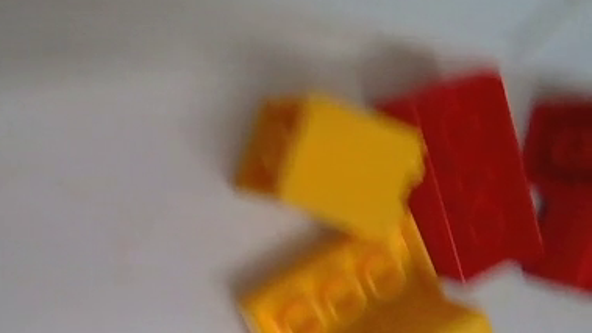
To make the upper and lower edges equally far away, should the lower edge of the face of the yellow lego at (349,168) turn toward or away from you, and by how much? turn it 5 degrees toward me
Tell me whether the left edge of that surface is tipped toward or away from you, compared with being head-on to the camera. toward
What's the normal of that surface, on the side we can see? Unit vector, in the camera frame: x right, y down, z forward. [0.47, 0.06, -0.88]
